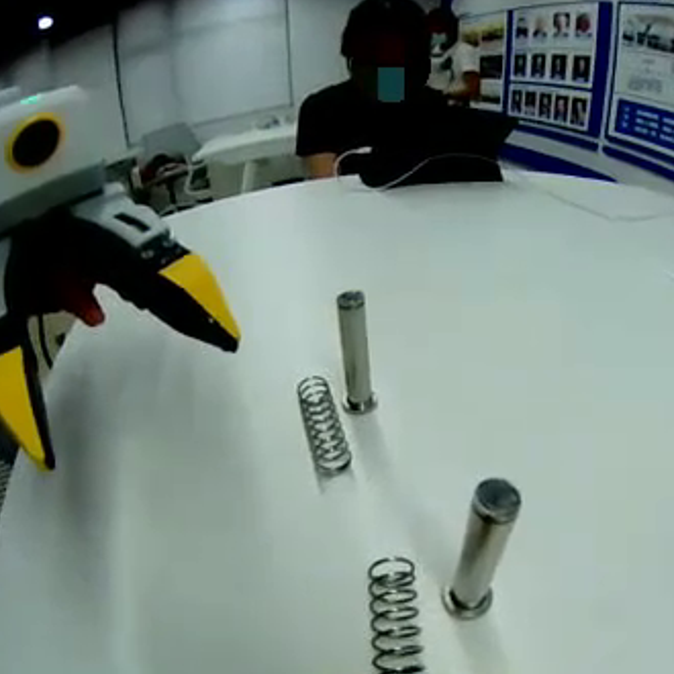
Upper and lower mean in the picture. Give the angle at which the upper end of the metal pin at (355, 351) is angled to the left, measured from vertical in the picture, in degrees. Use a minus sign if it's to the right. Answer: 4
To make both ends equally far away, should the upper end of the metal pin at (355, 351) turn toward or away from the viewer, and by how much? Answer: Turn it 36° away from the viewer
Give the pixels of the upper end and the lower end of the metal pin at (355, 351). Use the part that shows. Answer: (350, 290) and (360, 412)
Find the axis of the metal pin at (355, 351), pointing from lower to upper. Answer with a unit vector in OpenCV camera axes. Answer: [-0.10, -0.84, -0.54]
